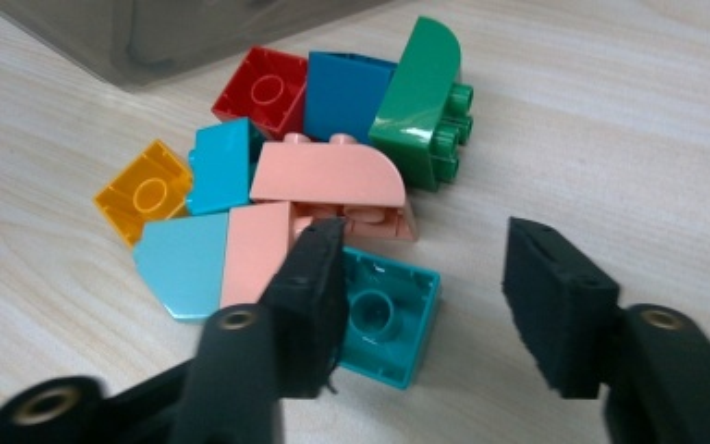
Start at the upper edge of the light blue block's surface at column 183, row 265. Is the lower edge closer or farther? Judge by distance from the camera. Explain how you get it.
Normal (right, down, forward): [-0.25, -0.35, -0.90]
Result: Closer.
